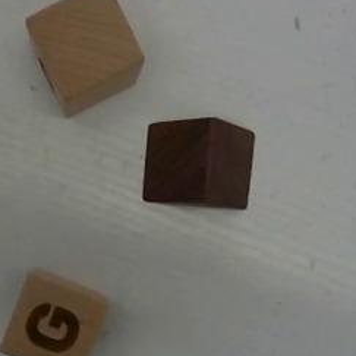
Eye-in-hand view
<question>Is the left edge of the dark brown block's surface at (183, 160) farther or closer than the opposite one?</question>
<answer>Farther</answer>
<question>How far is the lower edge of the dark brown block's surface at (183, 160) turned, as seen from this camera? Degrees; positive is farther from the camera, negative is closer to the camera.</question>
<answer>-7</answer>
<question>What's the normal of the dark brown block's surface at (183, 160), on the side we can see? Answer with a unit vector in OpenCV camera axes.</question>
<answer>x=-0.15, y=-0.09, z=-0.98</answer>
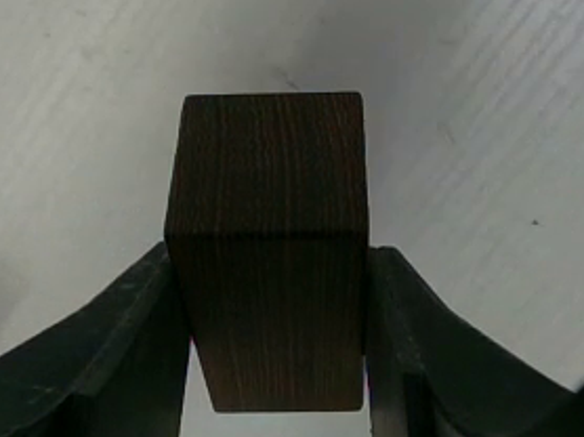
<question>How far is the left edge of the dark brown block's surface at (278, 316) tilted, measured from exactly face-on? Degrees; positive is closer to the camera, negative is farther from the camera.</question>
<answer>-3</answer>
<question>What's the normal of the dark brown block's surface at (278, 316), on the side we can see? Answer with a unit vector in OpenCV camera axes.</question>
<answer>x=-0.02, y=0.76, z=-0.65</answer>
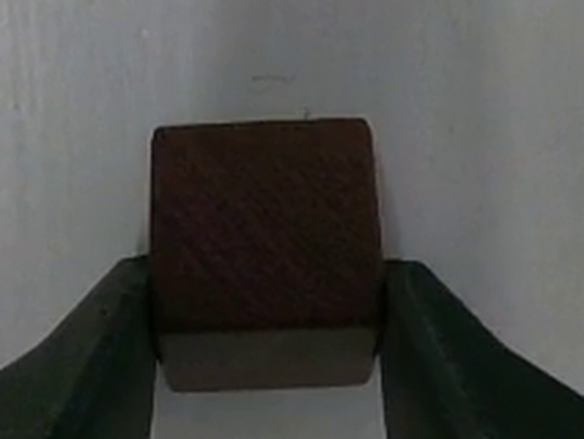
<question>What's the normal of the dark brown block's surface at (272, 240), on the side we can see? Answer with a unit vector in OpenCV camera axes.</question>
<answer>x=0.01, y=-0.19, z=-0.98</answer>
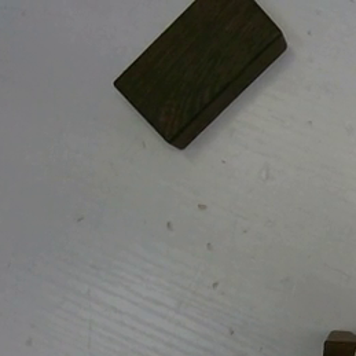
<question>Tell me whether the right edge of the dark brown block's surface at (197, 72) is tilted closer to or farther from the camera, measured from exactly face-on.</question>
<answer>Closer</answer>
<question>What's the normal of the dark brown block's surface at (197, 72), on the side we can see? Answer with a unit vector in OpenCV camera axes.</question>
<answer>x=-0.37, y=-0.05, z=-0.93</answer>
